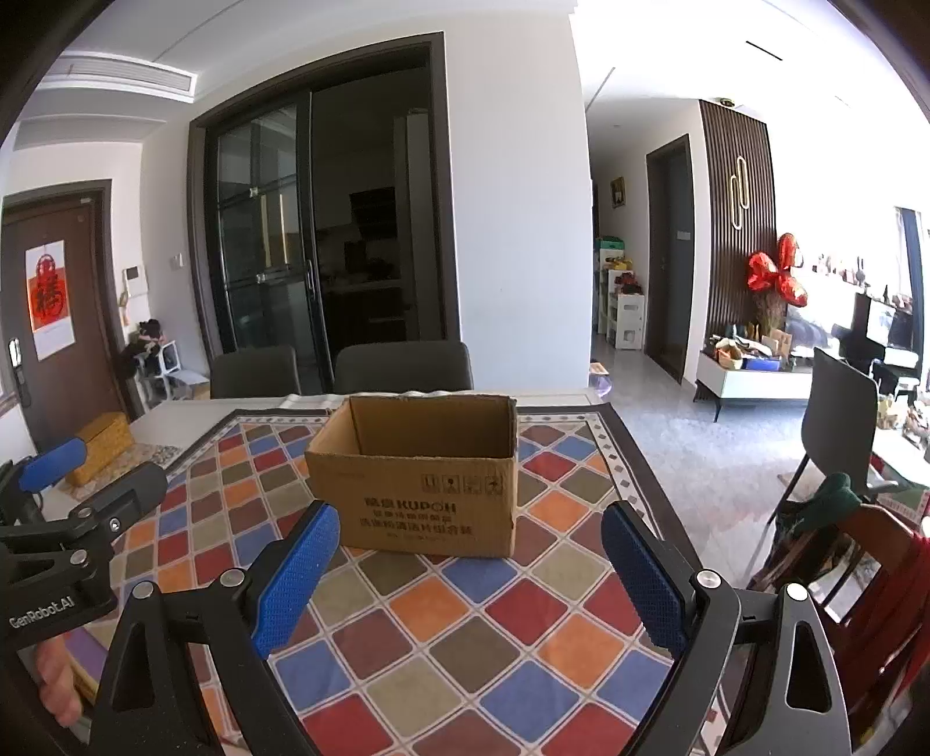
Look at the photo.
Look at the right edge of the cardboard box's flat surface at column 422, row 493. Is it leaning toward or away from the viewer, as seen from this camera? toward the viewer
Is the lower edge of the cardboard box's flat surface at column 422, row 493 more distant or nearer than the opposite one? more distant
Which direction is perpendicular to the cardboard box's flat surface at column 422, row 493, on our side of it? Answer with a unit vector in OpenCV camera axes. (-0.12, 0.38, -0.92)
